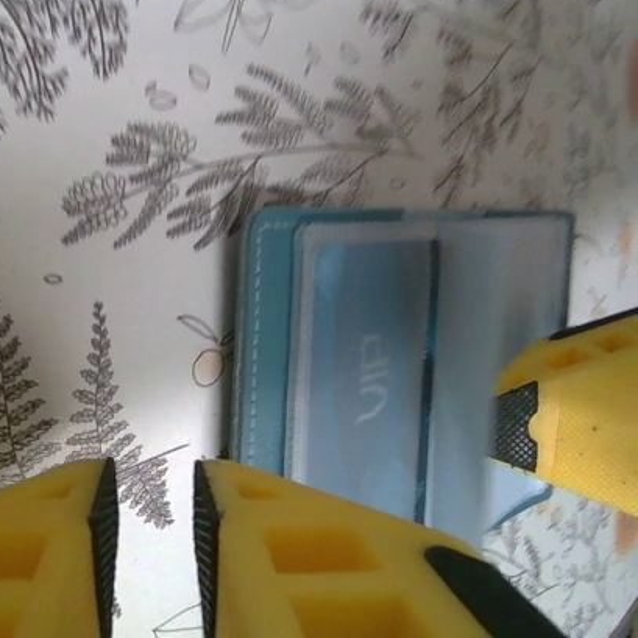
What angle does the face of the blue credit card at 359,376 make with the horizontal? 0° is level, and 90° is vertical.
0°
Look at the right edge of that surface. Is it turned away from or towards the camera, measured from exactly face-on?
Away
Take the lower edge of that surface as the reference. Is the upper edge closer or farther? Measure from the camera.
Closer
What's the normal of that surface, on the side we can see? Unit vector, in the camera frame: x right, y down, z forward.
(0.78, 0.14, -0.61)
